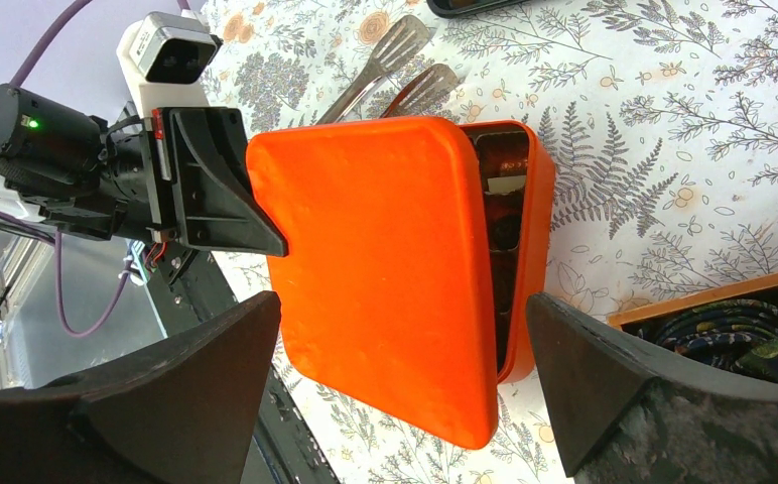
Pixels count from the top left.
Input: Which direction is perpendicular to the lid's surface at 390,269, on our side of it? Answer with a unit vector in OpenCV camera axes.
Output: [-0.68, 0.31, -0.67]
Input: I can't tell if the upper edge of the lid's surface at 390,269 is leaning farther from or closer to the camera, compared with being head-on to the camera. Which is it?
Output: closer
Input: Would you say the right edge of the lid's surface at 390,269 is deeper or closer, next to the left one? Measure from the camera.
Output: closer
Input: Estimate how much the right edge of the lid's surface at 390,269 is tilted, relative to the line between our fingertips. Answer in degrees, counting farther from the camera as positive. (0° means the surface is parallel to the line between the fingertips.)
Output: -41
